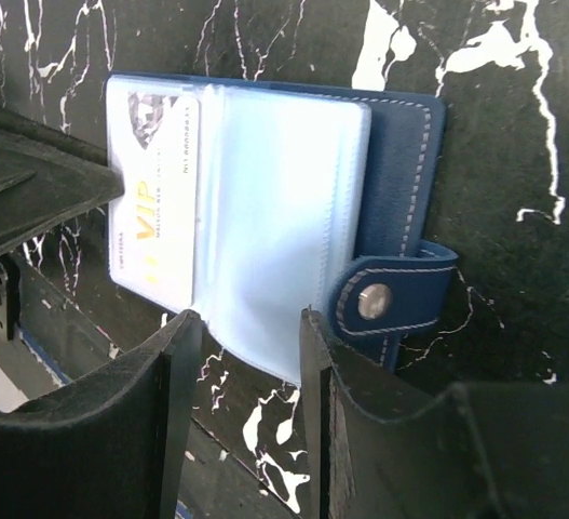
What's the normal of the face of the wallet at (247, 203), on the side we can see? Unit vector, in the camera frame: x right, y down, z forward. [-0.65, 0.18, -0.74]
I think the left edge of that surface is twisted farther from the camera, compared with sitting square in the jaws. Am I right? Yes.
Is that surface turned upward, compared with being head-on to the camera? No.
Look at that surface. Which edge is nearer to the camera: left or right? The right edge.
